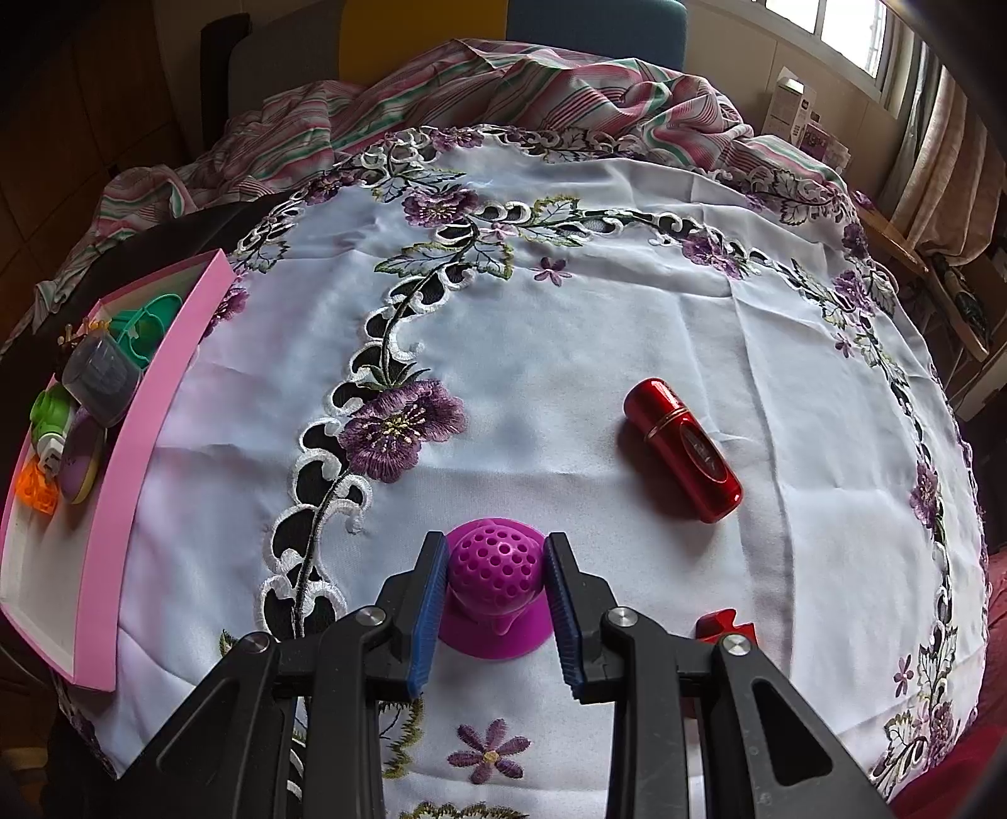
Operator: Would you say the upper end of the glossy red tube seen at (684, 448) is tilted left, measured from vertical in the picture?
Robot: Yes.
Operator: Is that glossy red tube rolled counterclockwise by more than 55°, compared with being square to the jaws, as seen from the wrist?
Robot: No.
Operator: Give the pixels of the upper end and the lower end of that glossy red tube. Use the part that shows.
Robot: (639, 382) and (726, 516)
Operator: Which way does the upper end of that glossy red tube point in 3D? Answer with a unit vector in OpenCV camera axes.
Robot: x=-0.44, y=-0.78, z=0.44
